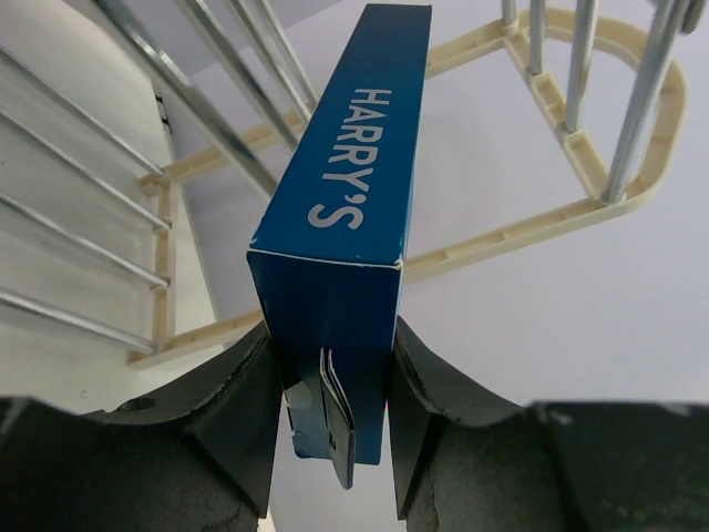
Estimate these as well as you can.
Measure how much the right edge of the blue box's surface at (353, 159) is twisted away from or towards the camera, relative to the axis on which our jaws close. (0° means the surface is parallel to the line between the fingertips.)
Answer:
Towards the camera by 1 degree
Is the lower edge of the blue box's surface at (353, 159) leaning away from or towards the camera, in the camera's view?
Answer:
Towards the camera
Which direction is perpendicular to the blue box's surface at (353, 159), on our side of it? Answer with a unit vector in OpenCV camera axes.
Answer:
(-0.01, -0.70, -0.71)
